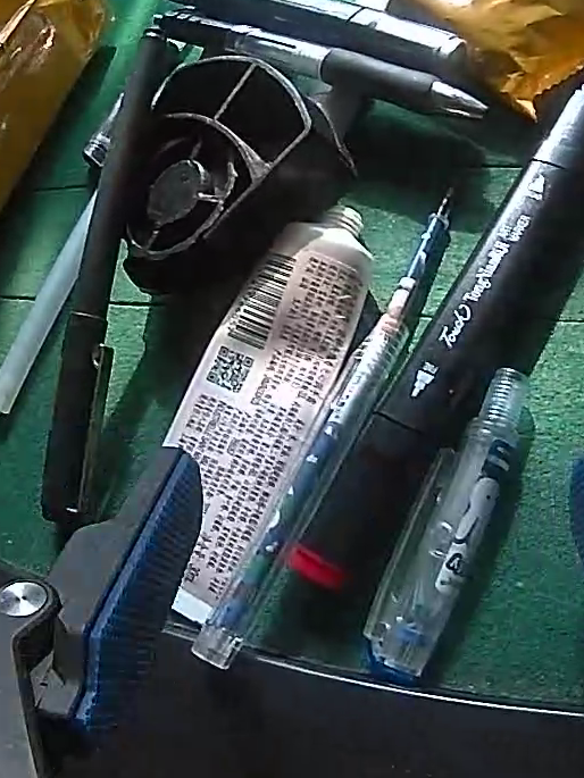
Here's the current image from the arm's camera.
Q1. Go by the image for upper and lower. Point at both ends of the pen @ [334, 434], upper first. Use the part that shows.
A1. [459, 202] and [207, 663]

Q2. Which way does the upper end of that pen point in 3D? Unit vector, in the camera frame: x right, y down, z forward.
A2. x=0.49, y=-0.83, z=0.26

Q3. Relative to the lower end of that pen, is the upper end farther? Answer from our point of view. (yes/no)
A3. Yes

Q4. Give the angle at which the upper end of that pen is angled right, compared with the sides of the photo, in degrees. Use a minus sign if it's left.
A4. 29

